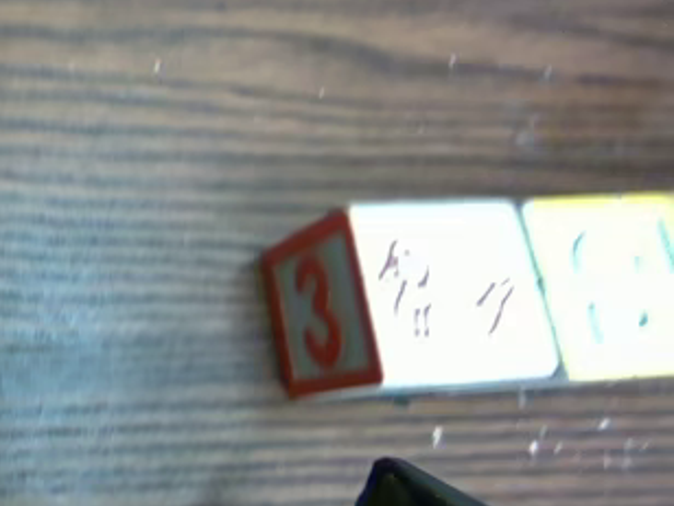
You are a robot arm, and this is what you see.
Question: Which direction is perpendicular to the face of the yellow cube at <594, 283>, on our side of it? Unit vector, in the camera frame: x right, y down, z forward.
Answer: x=0.53, y=-0.26, z=-0.81

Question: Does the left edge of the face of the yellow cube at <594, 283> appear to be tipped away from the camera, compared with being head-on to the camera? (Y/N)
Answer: N

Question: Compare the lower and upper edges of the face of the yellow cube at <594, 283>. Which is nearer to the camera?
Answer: lower

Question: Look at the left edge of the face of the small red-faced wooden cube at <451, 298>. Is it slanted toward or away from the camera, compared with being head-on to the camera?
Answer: toward

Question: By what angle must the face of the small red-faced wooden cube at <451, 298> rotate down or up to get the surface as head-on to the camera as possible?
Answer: turn it down by 14 deg

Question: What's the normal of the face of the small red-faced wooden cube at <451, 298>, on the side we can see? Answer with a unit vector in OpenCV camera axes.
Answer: x=0.51, y=-0.24, z=-0.82

